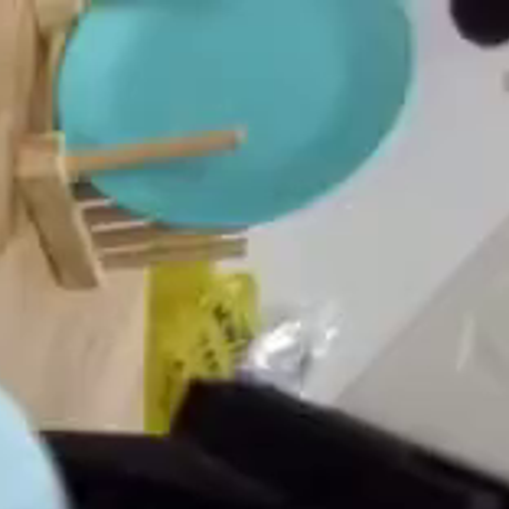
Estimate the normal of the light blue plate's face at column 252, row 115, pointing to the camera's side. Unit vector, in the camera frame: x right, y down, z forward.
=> [0.09, -0.39, -0.92]
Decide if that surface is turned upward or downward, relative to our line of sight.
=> up
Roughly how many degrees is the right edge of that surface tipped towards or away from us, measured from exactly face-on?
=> away by 4°
